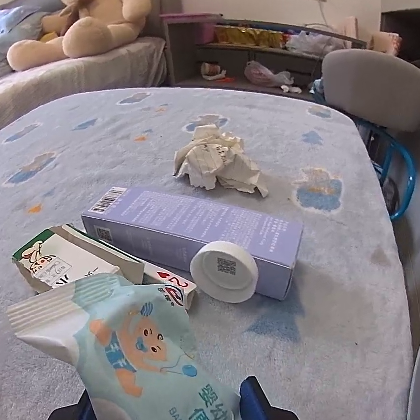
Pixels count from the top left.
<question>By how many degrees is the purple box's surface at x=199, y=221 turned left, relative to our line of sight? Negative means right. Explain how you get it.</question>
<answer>Normal (right, down, forward): [-0.01, -0.81, -0.59]
Result: 3</answer>
